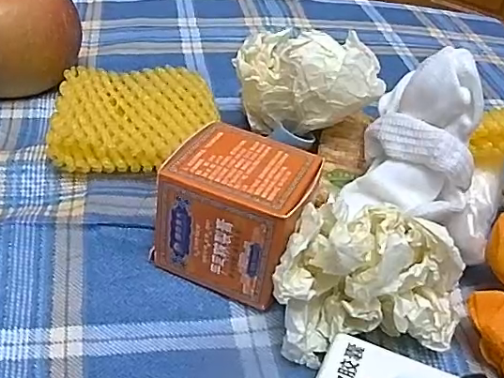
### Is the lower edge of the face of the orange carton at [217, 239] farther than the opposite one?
Yes

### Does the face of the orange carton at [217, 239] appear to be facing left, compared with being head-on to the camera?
Yes

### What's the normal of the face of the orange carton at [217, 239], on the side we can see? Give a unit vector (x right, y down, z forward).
x=-0.39, y=0.48, z=-0.78

